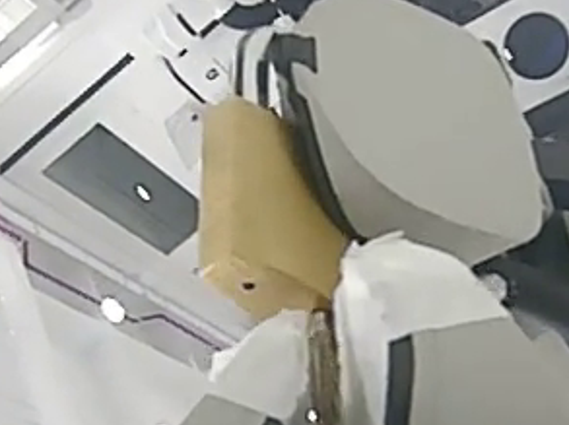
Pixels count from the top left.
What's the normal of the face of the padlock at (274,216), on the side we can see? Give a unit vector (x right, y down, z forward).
x=0.59, y=-0.45, z=-0.67

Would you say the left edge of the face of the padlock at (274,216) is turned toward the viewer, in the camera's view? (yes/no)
yes

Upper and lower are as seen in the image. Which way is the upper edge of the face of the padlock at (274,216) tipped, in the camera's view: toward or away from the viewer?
away from the viewer

